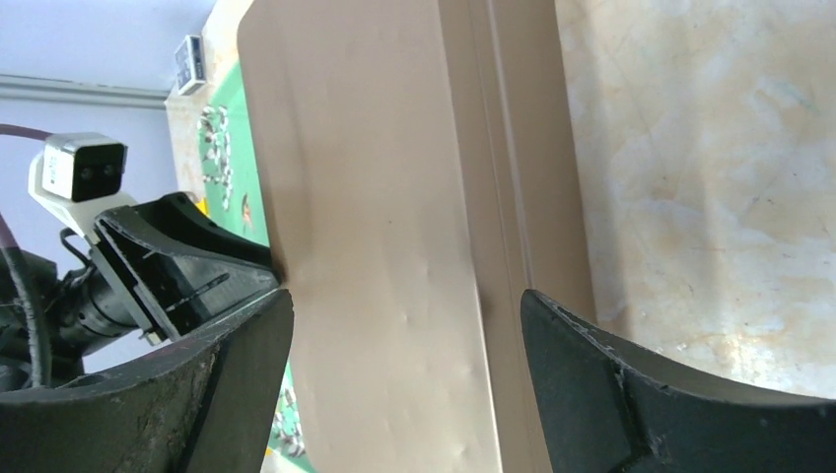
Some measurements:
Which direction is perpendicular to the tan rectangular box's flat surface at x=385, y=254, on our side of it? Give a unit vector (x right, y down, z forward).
[-0.75, 0.13, -0.65]
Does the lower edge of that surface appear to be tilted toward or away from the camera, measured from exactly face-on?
Away.
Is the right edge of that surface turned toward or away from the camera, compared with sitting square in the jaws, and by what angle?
Toward by 49°.
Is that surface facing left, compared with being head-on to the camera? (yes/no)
Yes.
